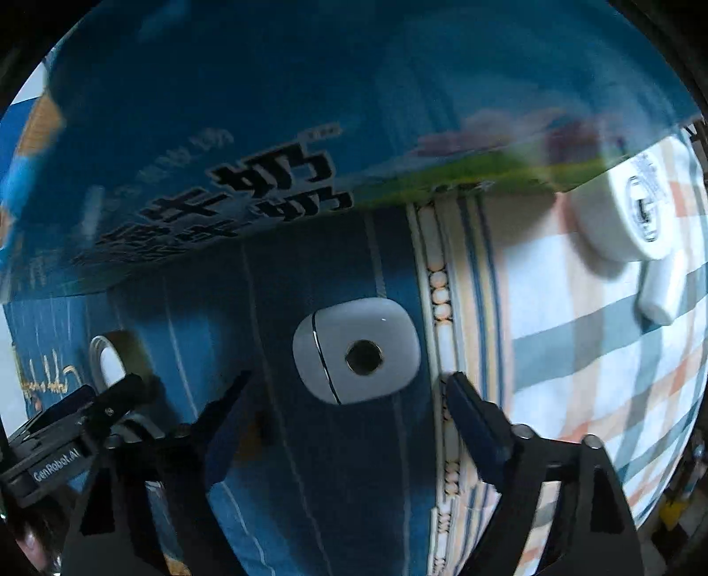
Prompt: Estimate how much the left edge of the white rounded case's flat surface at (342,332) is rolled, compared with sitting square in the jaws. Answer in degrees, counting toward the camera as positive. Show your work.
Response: Normal (right, down, forward): x=-0.12, y=0.05, z=-0.99
Line between the fingertips: x=1.00, y=0.00, z=0.01
Result: -8

